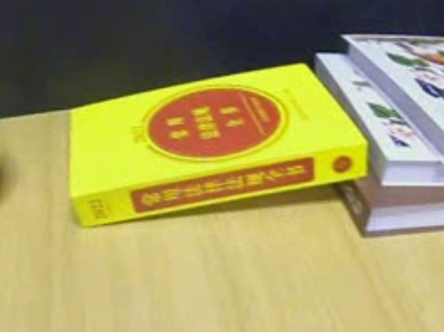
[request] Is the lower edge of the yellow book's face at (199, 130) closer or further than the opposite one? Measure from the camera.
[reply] Closer.
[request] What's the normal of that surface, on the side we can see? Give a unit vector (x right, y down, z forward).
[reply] x=-0.12, y=-0.80, z=-0.59
